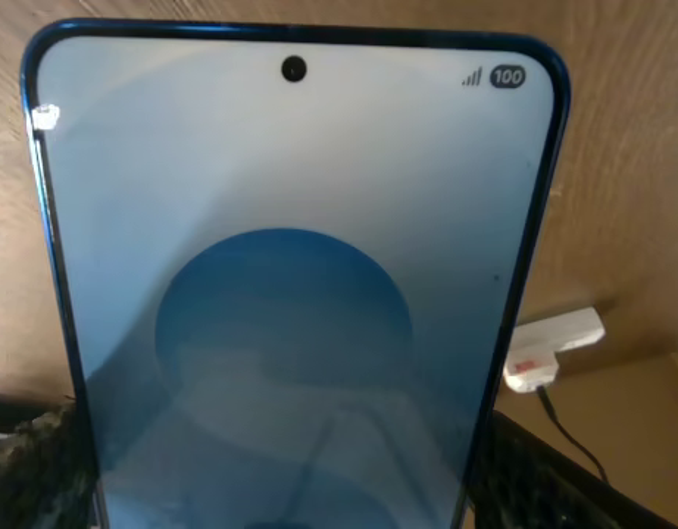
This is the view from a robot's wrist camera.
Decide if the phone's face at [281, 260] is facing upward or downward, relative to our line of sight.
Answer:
Downward.
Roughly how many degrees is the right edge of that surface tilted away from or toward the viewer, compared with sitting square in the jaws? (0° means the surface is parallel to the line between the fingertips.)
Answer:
0 degrees.
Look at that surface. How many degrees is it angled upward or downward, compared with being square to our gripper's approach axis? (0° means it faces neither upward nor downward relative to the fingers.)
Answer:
1 degree upward.
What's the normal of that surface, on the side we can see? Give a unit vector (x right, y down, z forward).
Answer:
[0.09, 0.42, -0.90]
